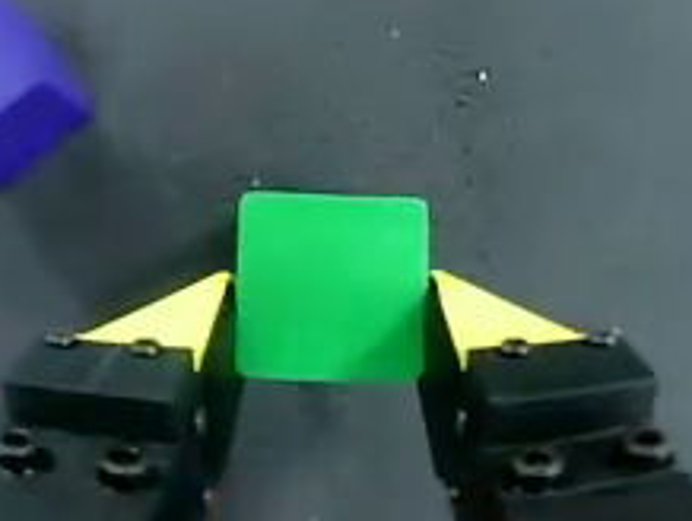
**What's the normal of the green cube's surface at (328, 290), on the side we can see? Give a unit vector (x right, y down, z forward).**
[-0.01, -0.05, -1.00]

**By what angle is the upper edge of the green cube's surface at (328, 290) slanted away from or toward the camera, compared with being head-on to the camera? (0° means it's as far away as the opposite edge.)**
0°

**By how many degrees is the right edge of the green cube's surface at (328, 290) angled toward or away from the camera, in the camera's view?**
toward the camera by 2°

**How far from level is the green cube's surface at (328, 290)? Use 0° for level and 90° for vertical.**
5°

